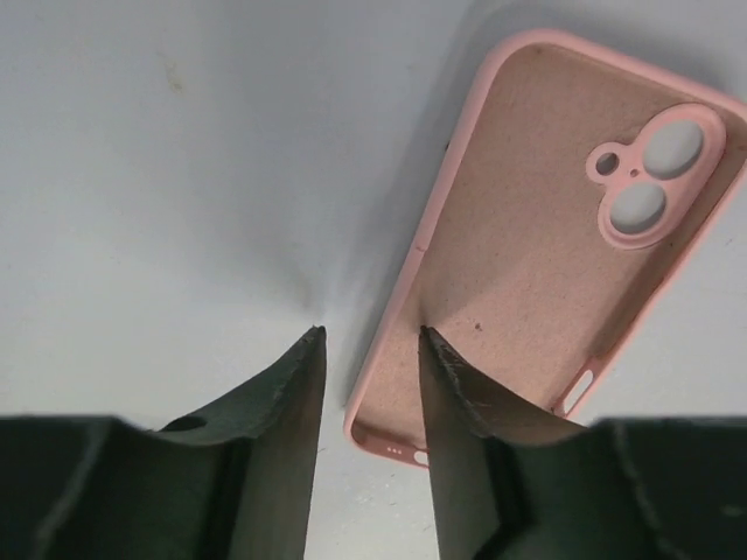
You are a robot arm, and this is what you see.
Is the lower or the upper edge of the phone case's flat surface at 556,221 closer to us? Upper
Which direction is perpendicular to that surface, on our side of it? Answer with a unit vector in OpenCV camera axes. x=-0.04, y=0.48, z=-0.88
